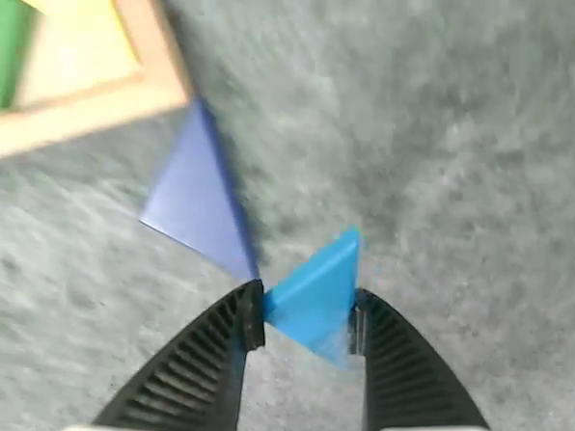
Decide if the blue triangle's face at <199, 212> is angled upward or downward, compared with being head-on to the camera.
Downward
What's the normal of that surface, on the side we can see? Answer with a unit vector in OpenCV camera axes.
x=-0.06, y=0.41, z=-0.91
